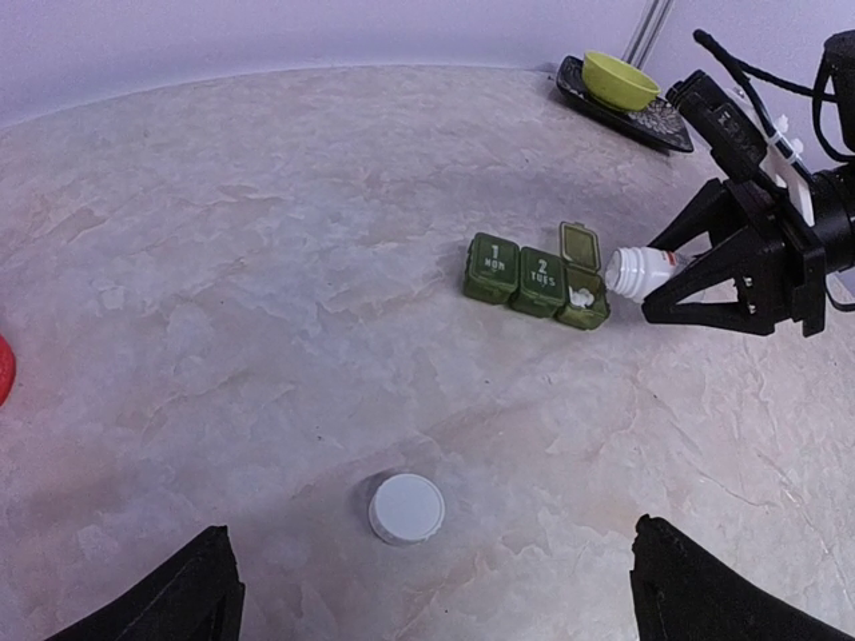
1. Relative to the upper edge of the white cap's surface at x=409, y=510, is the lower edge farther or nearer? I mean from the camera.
Nearer.
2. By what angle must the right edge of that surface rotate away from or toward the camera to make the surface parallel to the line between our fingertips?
Turn it 14 degrees toward the camera.
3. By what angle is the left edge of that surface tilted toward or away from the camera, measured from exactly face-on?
11 degrees toward.
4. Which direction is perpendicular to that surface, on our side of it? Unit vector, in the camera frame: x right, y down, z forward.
[0.22, -0.62, -0.76]
